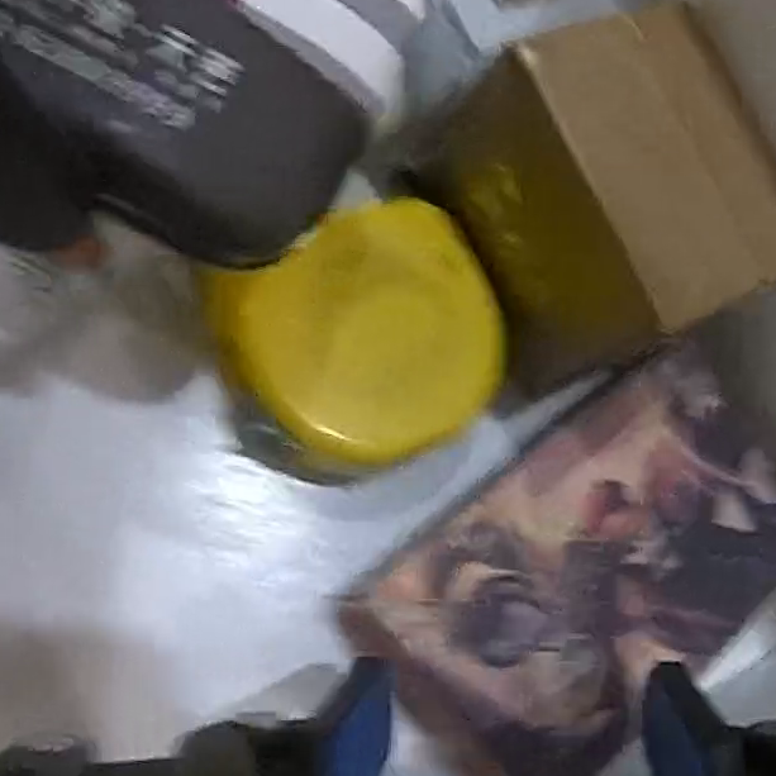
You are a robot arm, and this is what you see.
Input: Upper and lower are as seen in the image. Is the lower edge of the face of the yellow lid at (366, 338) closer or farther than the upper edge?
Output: closer
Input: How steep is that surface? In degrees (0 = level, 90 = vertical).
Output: 4°
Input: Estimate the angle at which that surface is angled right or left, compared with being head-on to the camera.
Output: 12° right
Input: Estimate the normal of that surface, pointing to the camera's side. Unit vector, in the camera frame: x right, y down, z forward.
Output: x=0.23, y=-0.23, z=-0.95
